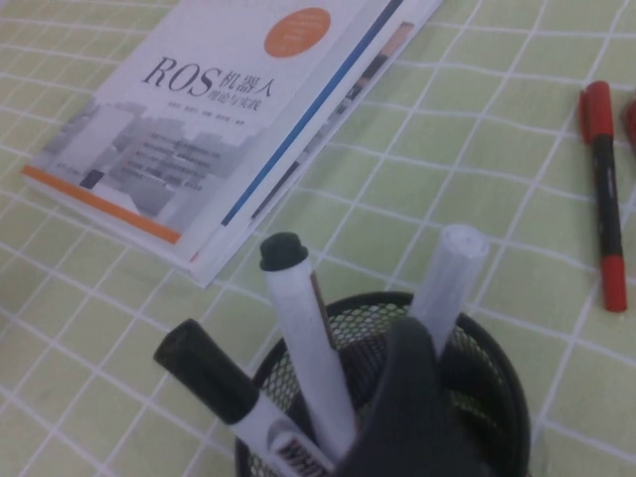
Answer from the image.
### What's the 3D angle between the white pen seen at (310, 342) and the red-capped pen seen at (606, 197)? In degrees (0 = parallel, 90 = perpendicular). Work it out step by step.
Ends: upper (277, 233); lower (345, 459)
Axis, lower to upper (right, down, forward): x=-0.25, y=-0.91, z=-0.33
Other ends: upper (593, 82); lower (618, 311)
Other axis, lower to upper: x=0.15, y=-0.84, z=0.52
Result: 56 degrees

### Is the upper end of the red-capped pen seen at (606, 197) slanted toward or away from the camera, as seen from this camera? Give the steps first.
Ends: upper (593, 82); lower (618, 311)
Axis, lower to upper (right, down, forward): x=0.15, y=-0.84, z=0.52
Result: away

